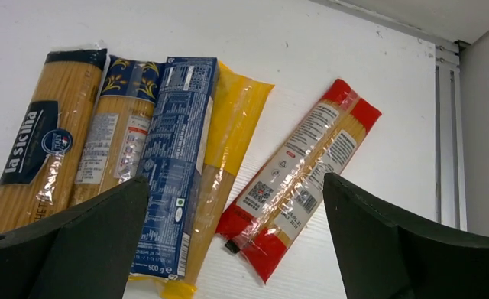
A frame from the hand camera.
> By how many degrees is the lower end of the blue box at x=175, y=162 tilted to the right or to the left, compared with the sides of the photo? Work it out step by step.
Ends: lower x=159, y=278; upper x=191, y=53
Result: 8 deg to the left
